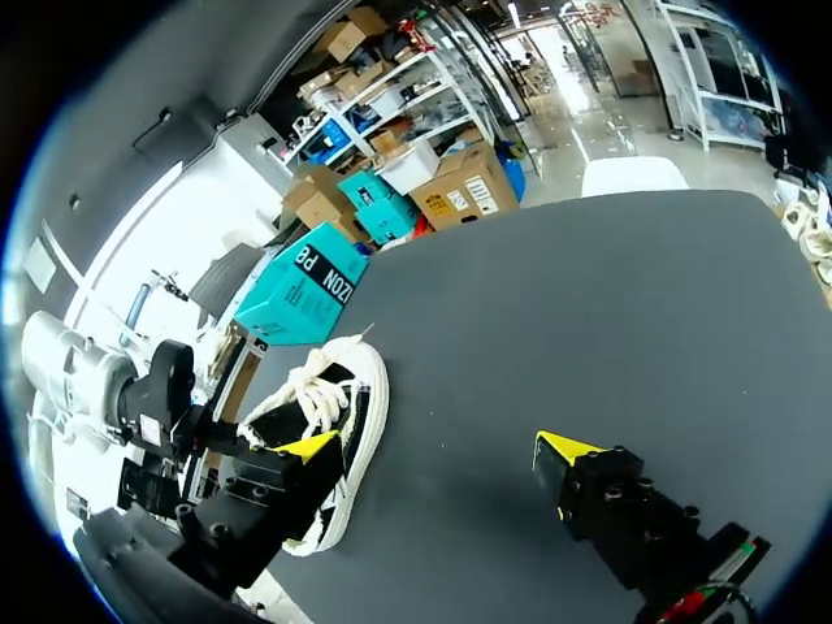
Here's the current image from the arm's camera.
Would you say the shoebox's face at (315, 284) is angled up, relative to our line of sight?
yep

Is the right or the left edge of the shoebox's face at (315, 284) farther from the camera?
right

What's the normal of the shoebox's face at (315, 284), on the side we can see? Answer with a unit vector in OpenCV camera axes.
(0.76, -0.08, -0.64)

